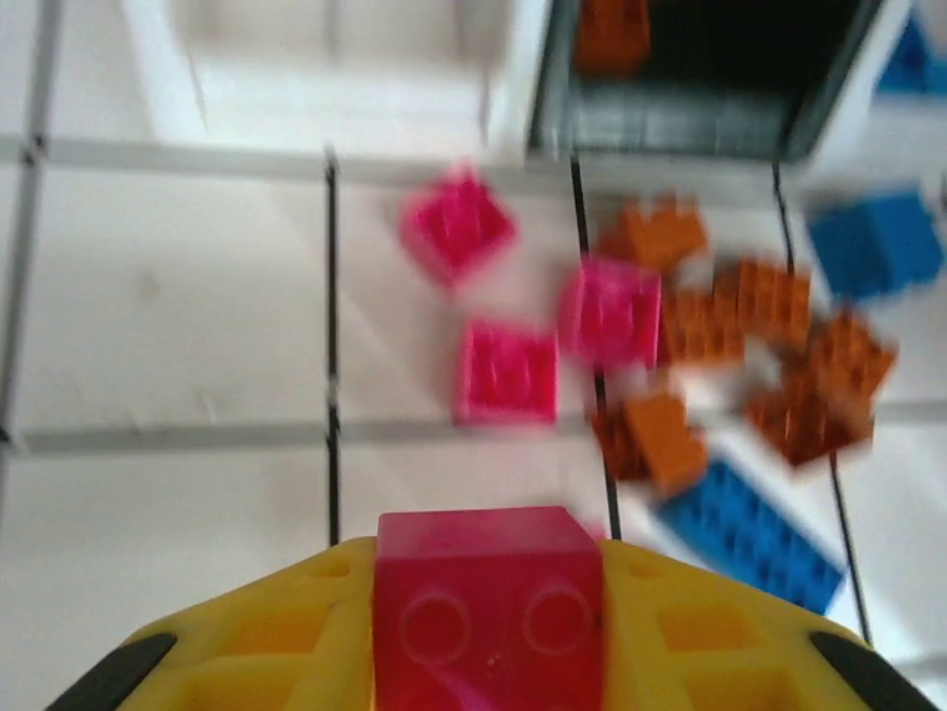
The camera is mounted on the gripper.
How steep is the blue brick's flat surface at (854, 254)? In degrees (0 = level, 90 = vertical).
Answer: 88°
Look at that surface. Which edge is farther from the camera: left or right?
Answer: left
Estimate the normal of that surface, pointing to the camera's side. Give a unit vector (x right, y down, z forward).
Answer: (-0.94, 0.18, -0.30)
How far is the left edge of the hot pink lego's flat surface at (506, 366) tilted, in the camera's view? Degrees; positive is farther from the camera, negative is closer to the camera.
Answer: -13
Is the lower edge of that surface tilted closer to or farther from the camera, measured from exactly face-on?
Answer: closer
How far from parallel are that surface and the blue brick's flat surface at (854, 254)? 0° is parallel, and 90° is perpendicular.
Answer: 85°
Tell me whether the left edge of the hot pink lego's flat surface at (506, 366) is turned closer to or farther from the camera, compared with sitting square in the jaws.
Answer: closer
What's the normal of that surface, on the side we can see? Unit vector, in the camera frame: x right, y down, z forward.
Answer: (0.16, -0.25, -0.96)
